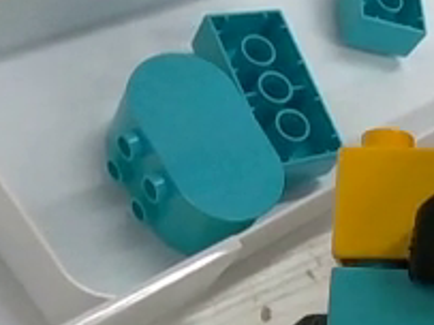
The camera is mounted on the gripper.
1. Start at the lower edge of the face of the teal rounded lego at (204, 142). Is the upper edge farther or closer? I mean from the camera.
Farther
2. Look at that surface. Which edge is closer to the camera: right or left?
Left
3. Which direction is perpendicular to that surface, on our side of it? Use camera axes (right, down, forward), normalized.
(0.30, -0.47, -0.83)
